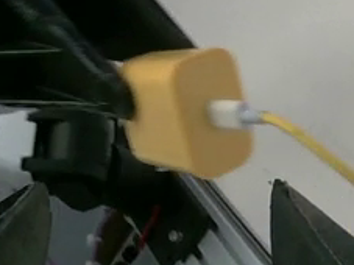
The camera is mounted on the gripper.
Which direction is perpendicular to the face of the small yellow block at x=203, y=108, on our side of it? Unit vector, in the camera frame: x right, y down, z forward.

x=0.46, y=0.08, z=-0.88

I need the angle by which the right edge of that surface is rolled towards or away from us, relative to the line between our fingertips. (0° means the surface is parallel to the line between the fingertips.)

Away from us by 29 deg.

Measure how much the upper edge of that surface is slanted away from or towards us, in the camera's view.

Towards us by 3 deg.

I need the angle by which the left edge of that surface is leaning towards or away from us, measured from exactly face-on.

Towards us by 30 deg.

